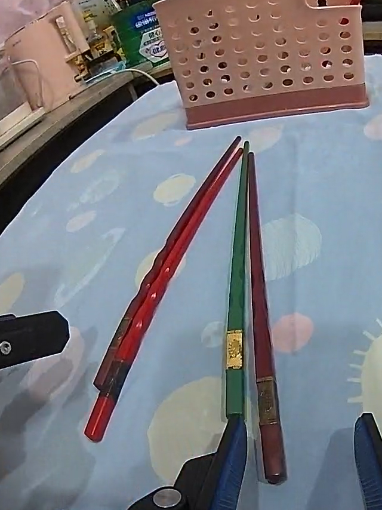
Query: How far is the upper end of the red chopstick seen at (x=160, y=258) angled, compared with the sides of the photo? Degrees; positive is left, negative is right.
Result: -30
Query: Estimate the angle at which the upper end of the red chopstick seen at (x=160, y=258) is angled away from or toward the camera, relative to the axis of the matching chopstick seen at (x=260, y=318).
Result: toward by 11°
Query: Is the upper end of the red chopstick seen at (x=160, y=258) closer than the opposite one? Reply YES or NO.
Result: NO
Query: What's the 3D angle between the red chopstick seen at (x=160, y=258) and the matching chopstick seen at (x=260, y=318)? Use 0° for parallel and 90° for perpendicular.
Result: 18°
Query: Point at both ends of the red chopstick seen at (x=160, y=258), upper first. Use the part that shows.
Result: (x=241, y=137) and (x=95, y=387)
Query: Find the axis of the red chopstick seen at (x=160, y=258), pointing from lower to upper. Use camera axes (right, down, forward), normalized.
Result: [0.36, -0.69, 0.63]
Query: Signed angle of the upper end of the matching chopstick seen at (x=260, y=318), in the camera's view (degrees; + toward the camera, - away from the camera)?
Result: -51
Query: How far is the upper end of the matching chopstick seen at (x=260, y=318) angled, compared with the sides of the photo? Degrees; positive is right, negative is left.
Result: -4
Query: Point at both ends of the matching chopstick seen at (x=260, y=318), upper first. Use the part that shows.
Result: (x=250, y=152) and (x=276, y=484)
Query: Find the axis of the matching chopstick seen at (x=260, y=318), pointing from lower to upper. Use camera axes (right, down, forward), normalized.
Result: [0.08, -0.65, 0.76]
